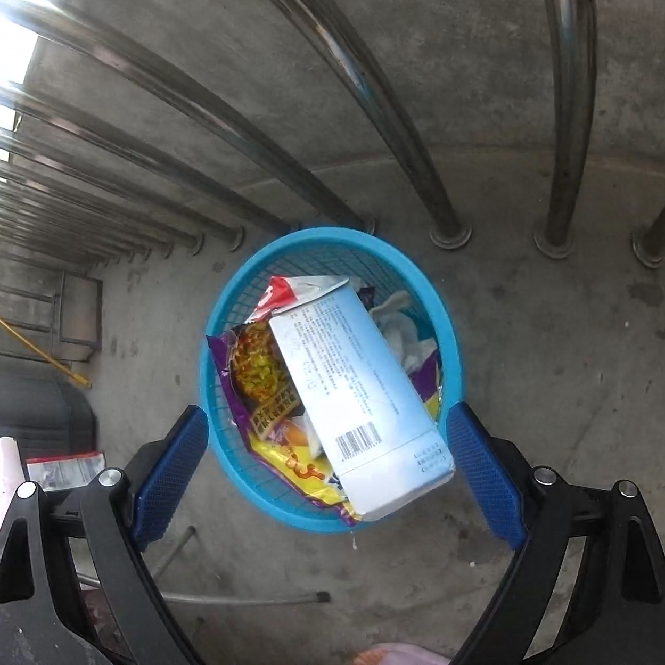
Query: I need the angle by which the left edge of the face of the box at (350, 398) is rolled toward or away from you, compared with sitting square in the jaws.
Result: Away from me by 13 degrees
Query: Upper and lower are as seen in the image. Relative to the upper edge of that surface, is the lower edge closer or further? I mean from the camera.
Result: Closer
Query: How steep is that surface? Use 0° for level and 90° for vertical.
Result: 25 degrees
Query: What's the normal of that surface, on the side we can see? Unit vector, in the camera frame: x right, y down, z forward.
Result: x=-0.22, y=-0.47, z=-0.86
